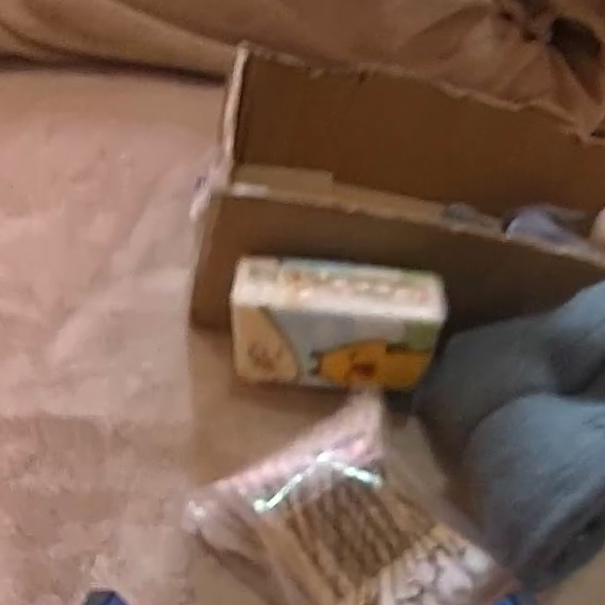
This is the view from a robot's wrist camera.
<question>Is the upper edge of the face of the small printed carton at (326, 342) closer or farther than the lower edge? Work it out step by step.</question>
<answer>Normal (right, down, forward): (-0.06, 0.66, -0.75)
Result: Closer.</answer>
